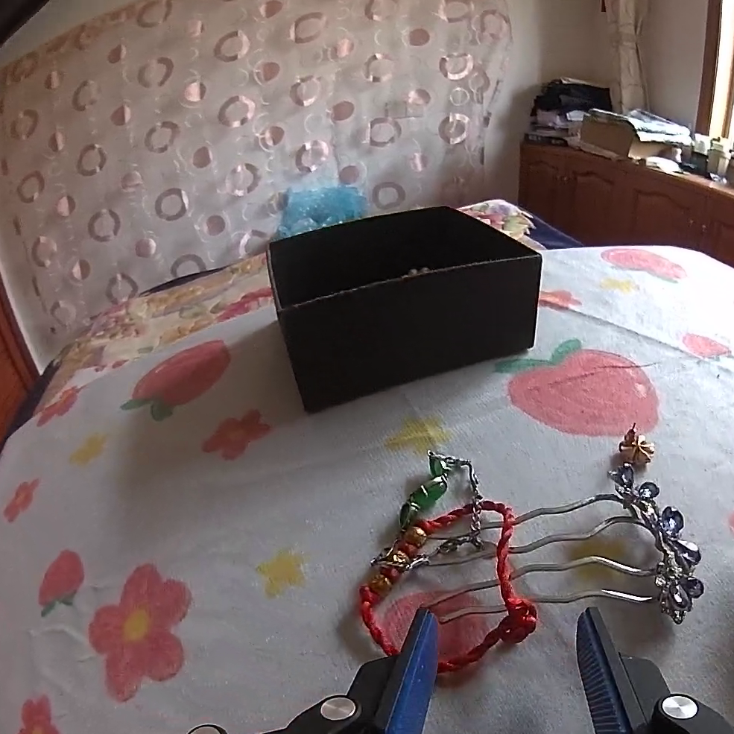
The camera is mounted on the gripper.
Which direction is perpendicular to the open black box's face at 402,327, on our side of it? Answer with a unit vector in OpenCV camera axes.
[0.27, 0.49, -0.83]
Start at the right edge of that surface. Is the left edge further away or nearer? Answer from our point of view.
nearer
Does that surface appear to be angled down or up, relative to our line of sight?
down
